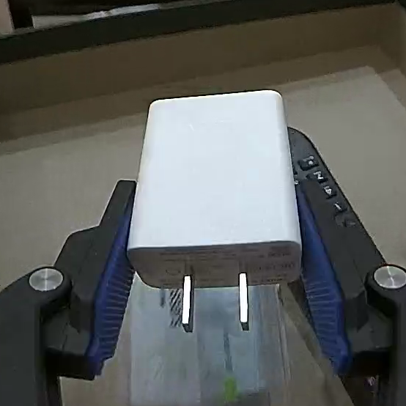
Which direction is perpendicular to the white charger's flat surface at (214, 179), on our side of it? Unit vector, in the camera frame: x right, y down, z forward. [-0.08, -0.61, -0.79]
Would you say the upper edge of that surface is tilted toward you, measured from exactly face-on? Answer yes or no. No.
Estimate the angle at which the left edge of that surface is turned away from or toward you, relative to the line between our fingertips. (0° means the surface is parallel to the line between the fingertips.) 4° away.
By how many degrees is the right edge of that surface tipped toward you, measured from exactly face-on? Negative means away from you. 4
